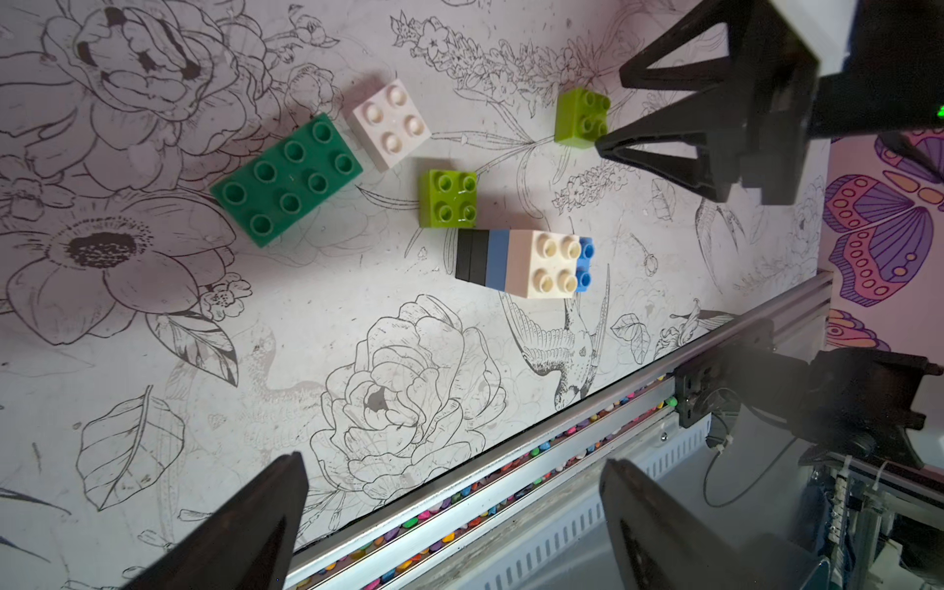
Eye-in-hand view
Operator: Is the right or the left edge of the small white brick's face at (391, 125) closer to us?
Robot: left
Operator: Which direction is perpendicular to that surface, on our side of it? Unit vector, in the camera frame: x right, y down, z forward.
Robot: [0.49, 0.17, -0.85]
